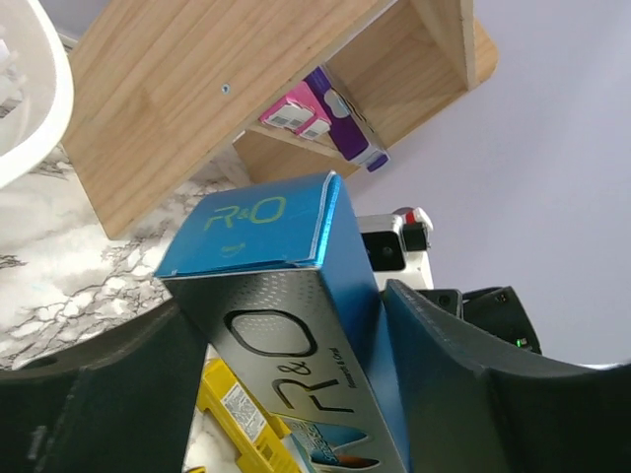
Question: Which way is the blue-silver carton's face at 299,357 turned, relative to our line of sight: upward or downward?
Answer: Downward.

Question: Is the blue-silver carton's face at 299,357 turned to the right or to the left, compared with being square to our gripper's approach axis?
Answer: To the left.

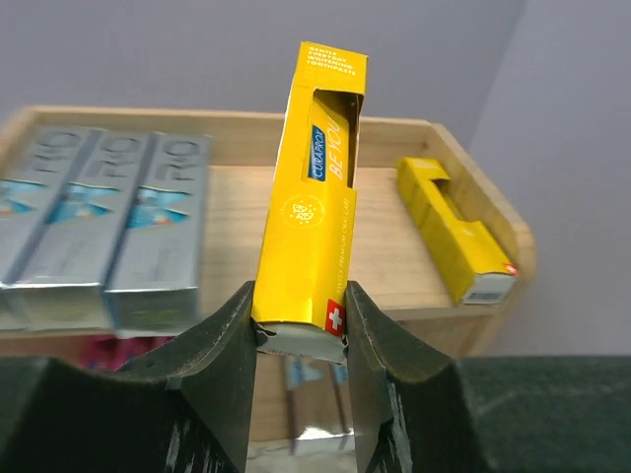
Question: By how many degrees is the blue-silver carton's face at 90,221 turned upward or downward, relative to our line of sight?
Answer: 52° upward.

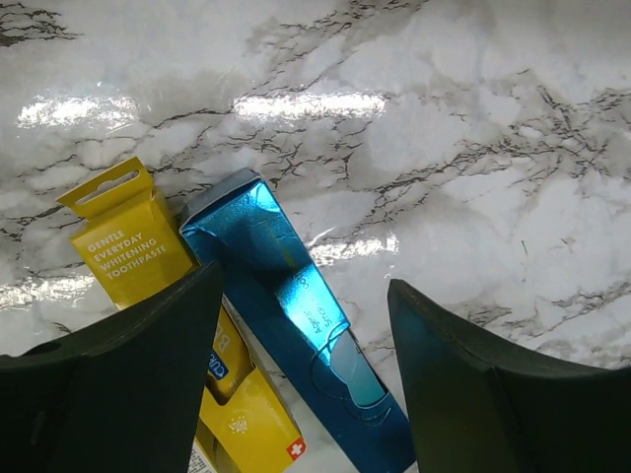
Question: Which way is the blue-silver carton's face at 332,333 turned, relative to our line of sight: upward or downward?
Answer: Downward.

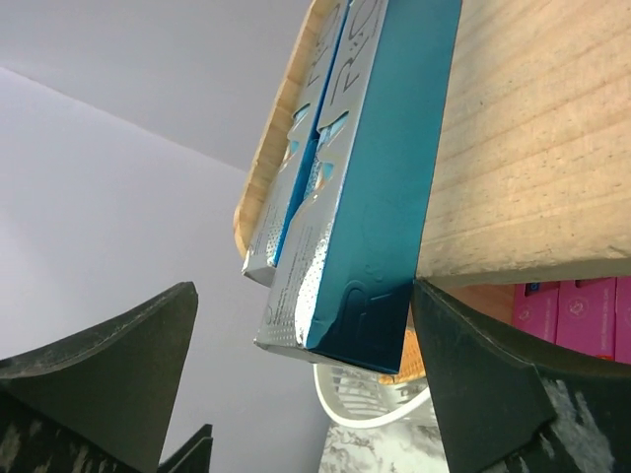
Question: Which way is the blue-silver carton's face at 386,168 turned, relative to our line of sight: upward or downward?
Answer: Upward.

